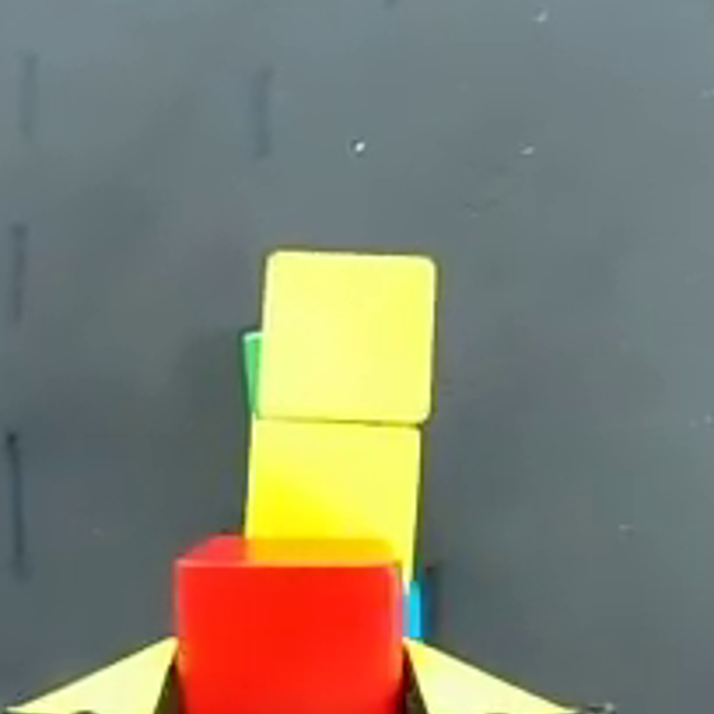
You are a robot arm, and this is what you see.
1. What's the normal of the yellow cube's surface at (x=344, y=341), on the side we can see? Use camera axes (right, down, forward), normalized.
x=0.01, y=-0.15, z=-0.99
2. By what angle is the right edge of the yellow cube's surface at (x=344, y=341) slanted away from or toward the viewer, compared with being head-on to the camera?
0°.
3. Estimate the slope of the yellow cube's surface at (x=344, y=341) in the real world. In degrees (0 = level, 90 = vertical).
2°.
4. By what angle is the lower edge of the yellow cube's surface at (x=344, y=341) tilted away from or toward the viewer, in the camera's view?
Toward by 10°.
